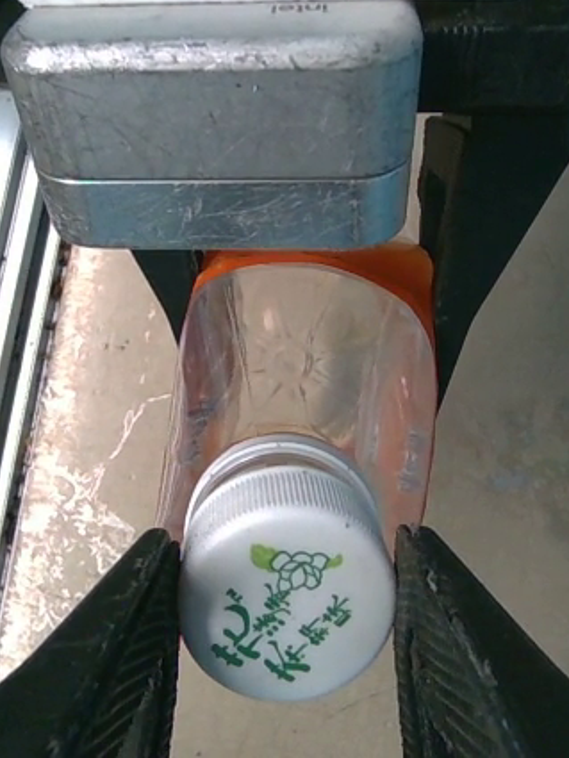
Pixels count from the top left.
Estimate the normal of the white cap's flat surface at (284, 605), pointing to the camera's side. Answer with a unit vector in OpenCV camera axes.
[-0.01, 0.27, -0.96]

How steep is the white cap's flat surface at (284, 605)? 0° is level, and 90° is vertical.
21 degrees

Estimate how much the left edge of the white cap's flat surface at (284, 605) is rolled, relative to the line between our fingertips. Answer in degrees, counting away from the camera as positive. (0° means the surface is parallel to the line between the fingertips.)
0

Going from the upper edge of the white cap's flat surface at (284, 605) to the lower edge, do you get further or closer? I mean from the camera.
further

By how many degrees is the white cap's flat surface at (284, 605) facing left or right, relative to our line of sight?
0 degrees

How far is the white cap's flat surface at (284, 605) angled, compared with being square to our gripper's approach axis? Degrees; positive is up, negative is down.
16

